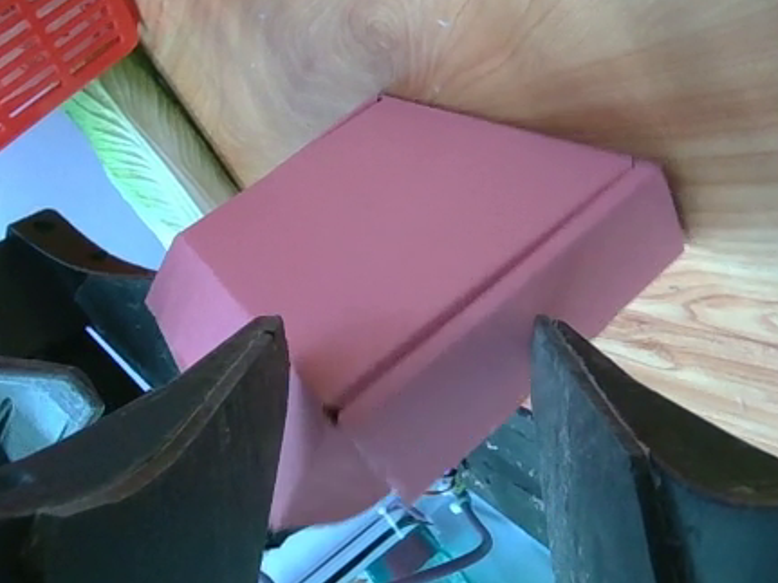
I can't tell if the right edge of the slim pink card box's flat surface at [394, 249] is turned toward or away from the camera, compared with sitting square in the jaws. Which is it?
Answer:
toward
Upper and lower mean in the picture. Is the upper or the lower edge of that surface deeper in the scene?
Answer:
upper
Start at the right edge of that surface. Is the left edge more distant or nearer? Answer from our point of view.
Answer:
more distant
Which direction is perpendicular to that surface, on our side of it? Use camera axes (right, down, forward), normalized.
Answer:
[-0.38, -0.74, -0.55]
